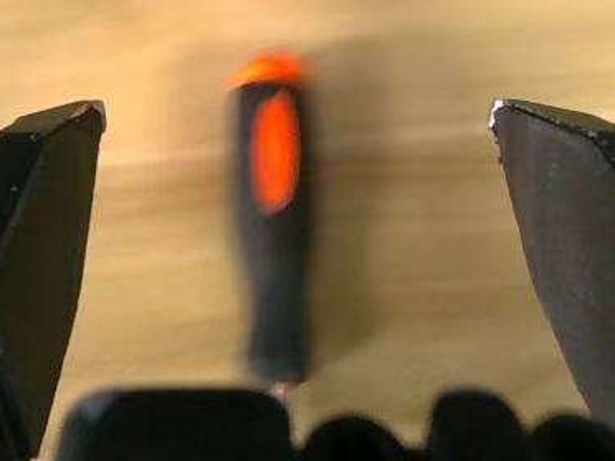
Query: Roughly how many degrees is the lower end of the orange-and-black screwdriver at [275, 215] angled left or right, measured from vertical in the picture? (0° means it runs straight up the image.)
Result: Right by 2°
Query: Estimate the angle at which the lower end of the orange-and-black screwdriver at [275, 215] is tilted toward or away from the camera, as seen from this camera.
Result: Toward the camera by 6°
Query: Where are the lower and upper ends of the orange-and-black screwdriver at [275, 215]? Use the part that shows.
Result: [282, 394] and [268, 53]
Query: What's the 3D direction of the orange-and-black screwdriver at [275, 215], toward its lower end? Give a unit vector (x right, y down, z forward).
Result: x=0.05, y=1.00, z=-0.08
